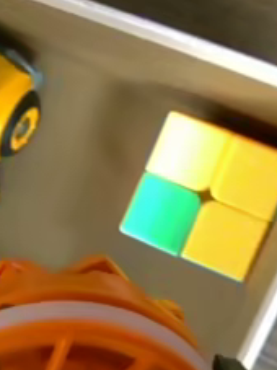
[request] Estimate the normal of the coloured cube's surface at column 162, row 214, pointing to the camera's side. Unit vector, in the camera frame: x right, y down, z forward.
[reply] (-0.10, 0.01, -0.99)
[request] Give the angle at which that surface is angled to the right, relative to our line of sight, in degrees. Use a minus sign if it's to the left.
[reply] -3
